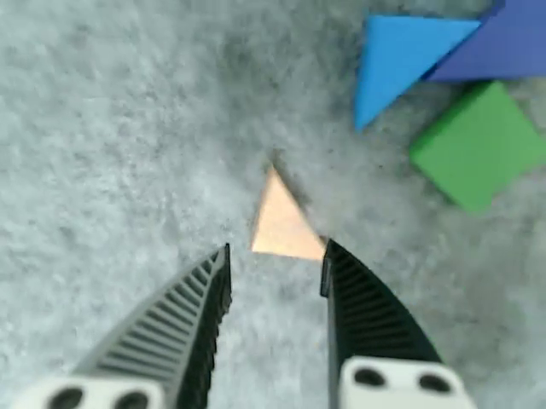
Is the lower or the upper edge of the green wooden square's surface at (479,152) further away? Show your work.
Normal (right, down, forward): [0.06, 0.49, -0.87]
Result: the lower edge
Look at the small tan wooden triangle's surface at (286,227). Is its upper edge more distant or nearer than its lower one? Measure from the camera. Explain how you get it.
Normal (right, down, forward): [0.15, 0.49, -0.86]
Result: nearer
